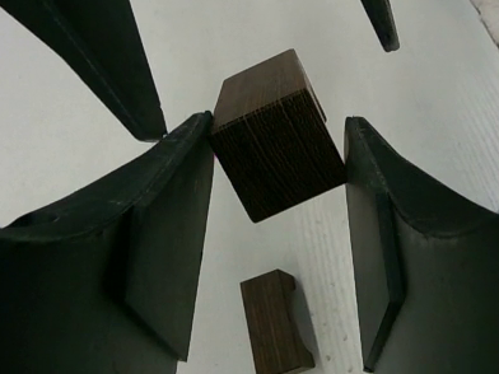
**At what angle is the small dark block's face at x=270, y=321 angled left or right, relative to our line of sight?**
Left by 22 degrees

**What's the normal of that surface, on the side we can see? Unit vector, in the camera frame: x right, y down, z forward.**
(-0.41, -0.32, -0.85)

